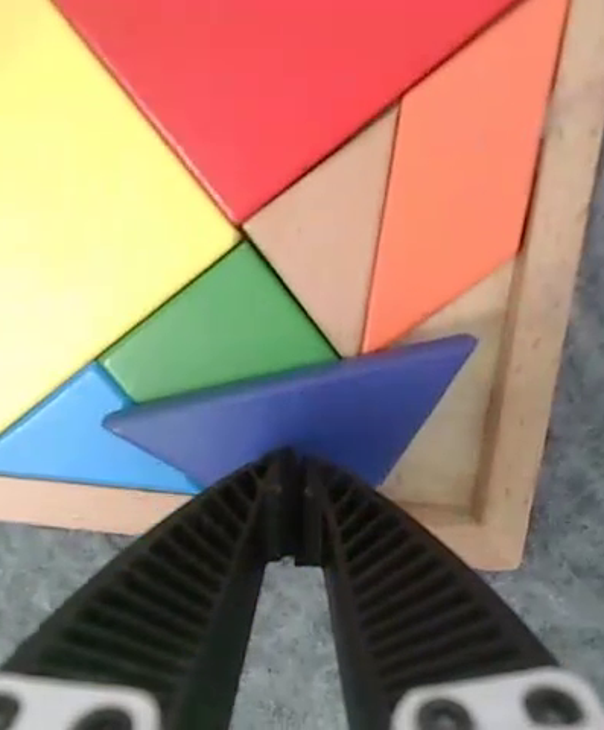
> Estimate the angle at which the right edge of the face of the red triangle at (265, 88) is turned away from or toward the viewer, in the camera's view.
5 degrees toward
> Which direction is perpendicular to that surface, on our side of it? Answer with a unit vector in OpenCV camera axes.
x=-0.04, y=0.21, z=-0.98
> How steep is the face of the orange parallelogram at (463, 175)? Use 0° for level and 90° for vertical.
1 degree
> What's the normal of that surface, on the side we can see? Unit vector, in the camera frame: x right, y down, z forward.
x=-0.02, y=0.22, z=-0.98
